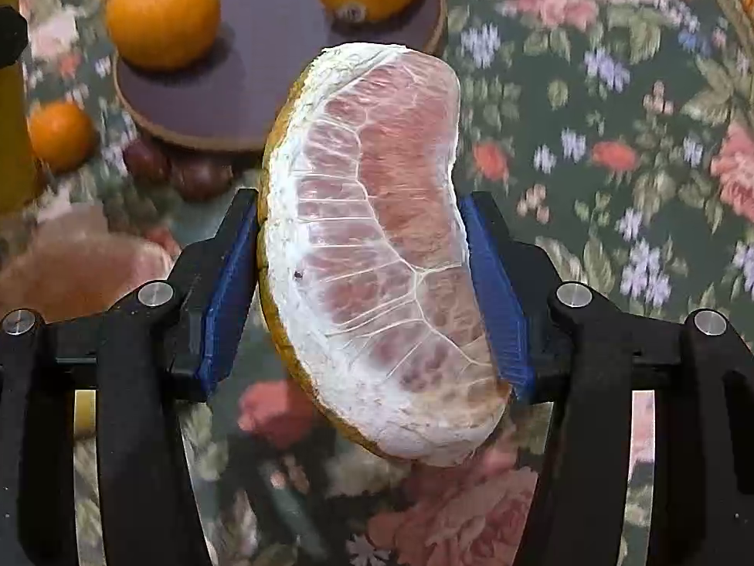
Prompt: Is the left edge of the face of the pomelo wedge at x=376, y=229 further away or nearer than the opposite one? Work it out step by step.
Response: Normal (right, down, forward): x=0.27, y=-0.27, z=-0.92
Result: Nearer.

